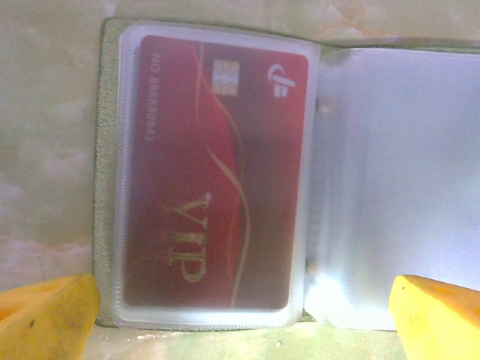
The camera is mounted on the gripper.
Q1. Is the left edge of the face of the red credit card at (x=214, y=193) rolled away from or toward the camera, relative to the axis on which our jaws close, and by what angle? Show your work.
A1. Normal (right, down, forward): (0.12, 0.07, -0.99)
Line between the fingertips: (1.00, 0.01, -0.02)
Result: 8 degrees toward the camera.

